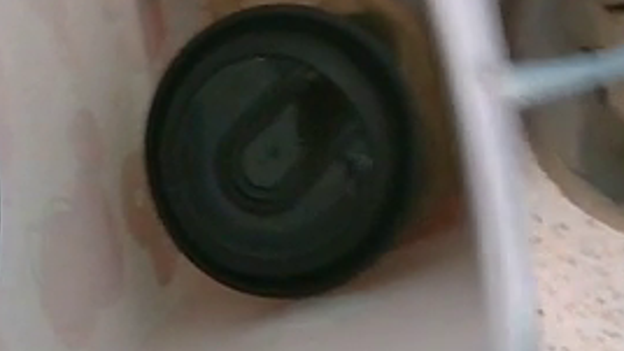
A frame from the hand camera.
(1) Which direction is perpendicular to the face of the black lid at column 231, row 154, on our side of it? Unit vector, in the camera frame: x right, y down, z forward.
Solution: x=-0.15, y=0.16, z=-0.98
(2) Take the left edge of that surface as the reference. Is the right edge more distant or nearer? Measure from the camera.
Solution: Nearer.
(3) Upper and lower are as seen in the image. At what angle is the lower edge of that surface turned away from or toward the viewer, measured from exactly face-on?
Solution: 8° away from the viewer.
